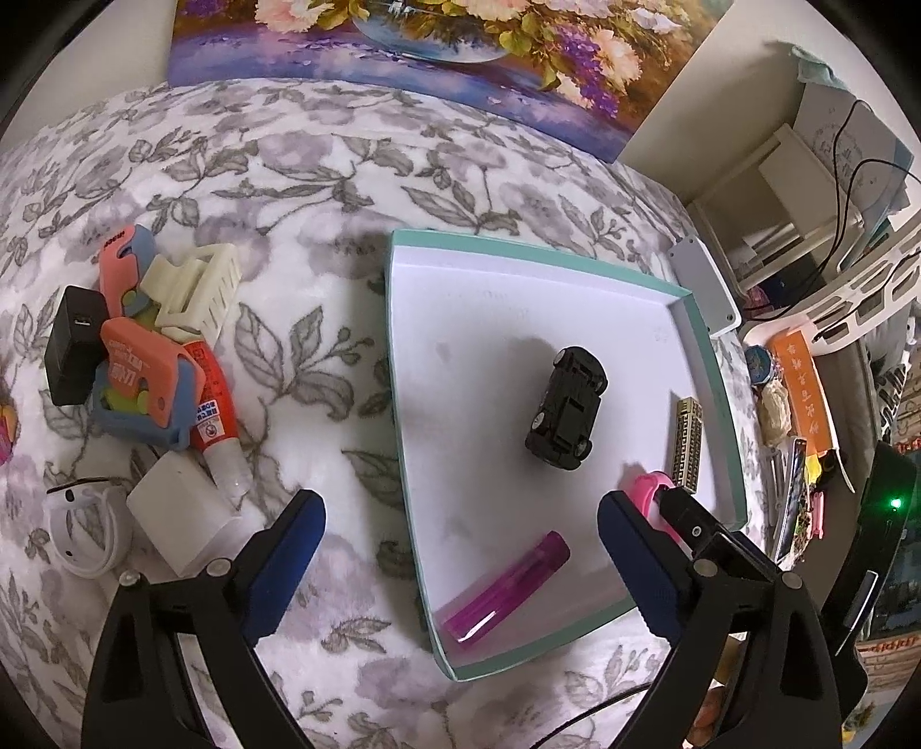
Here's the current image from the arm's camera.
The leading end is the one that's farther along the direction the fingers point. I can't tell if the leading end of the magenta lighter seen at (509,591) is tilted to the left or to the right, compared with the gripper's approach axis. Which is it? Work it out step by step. Ends: right (564,537); left (451,640)
Axis, left to right (right, down, forward): (0.75, -0.48, 0.46)
Fingers: (-0.02, -0.20, 0.98)
Result: to the right
